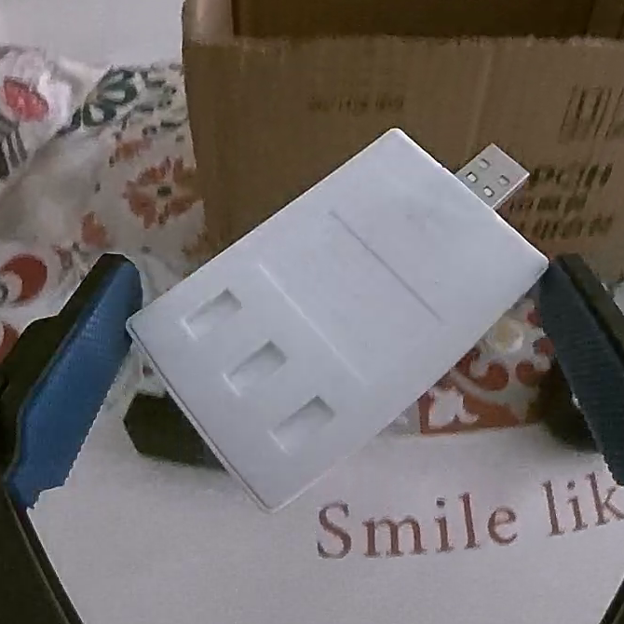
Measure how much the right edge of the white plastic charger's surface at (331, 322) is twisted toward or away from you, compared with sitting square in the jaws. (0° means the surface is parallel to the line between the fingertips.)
0°.
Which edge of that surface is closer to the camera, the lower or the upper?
The lower edge.
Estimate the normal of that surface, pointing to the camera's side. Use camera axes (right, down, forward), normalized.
[-0.03, -0.28, -0.96]
